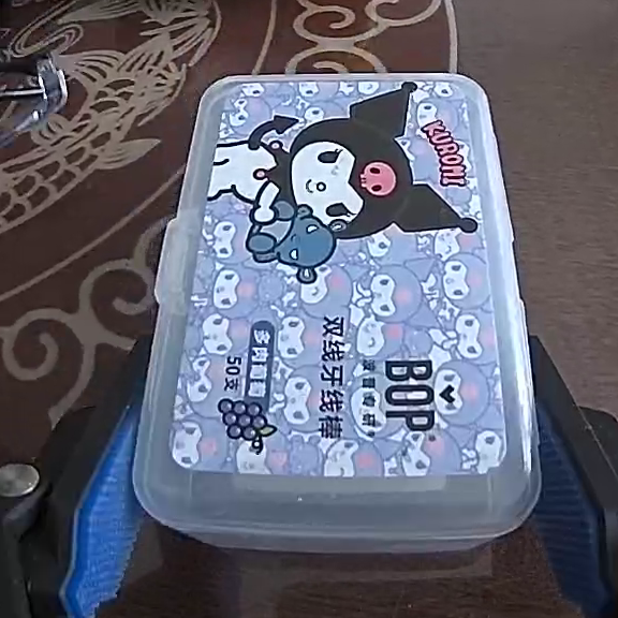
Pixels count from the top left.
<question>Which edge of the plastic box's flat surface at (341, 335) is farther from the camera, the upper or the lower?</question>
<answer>the upper edge</answer>
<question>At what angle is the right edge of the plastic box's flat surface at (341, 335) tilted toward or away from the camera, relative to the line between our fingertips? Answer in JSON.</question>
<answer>{"direction": "toward", "degrees": 4}</answer>
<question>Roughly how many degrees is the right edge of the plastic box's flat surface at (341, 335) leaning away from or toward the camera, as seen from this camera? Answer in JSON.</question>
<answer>{"direction": "toward", "degrees": 4}</answer>
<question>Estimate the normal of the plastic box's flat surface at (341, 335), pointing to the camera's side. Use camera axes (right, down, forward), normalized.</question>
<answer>(-0.11, -0.42, -0.90)</answer>
